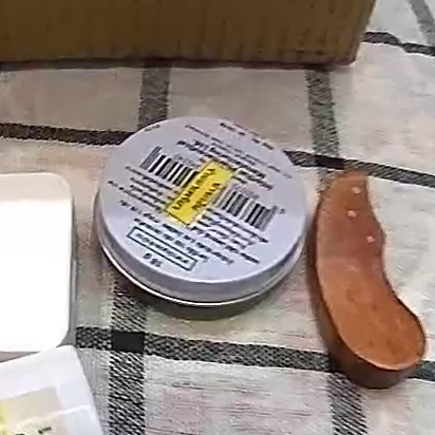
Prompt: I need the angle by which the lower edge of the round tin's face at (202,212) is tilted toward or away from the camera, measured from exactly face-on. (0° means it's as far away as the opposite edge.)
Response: 35 deg toward

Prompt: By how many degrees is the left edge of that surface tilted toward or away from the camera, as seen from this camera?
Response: 6 deg toward

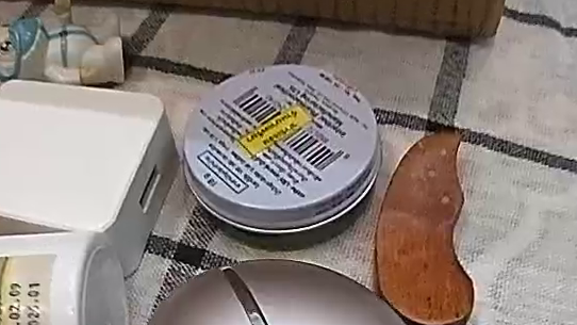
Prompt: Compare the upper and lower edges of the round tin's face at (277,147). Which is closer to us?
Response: Lower

